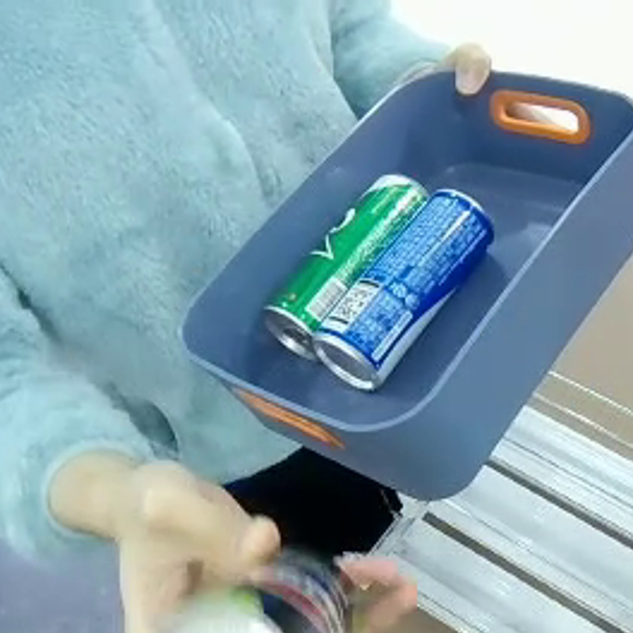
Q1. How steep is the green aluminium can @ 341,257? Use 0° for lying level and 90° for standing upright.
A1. 4 degrees

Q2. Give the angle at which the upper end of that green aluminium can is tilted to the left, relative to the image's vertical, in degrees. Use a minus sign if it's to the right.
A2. -40

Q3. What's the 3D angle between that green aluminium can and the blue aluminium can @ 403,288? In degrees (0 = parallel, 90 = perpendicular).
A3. 2 degrees

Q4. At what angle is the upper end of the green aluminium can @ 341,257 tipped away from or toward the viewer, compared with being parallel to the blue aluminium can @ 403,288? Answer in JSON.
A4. {"direction": "toward", "degrees": 1}

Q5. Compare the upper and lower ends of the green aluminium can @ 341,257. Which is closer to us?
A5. lower

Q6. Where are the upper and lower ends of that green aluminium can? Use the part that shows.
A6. 410,176 and 275,339

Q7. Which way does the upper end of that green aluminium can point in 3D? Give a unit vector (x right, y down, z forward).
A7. [0.58, -0.75, 0.31]

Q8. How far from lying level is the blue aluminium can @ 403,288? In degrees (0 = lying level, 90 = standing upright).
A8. 2 degrees

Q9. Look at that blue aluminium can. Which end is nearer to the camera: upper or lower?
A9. lower

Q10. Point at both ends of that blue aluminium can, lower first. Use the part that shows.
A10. 333,373 and 476,204

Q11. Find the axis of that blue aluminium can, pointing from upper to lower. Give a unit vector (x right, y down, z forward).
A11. [-0.61, 0.73, -0.33]

